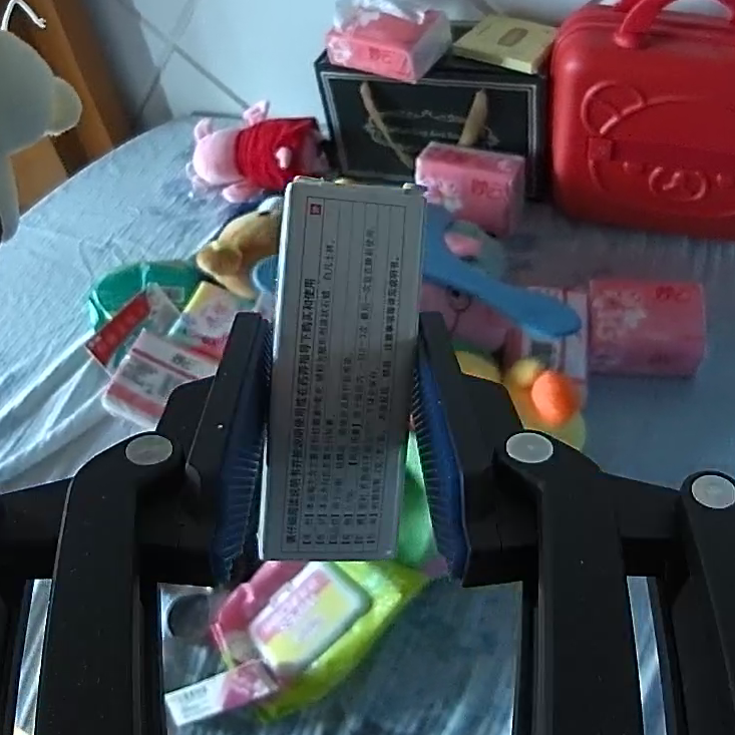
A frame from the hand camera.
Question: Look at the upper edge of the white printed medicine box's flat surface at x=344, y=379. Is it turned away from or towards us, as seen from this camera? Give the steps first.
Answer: Normal (right, down, forward): (0.12, 0.20, -0.97)
Result: Towards us

